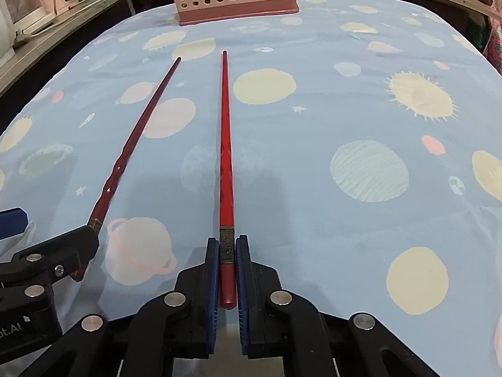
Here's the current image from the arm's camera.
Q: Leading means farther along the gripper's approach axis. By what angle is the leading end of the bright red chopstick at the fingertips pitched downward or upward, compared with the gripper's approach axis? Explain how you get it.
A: Ends: upper 223,50; lower 229,309
Axis, lower to upper (right, down, forward): [-0.07, -0.78, 0.62]
Fingers: [-0.08, -0.28, 0.96]
Result: up by 35 deg
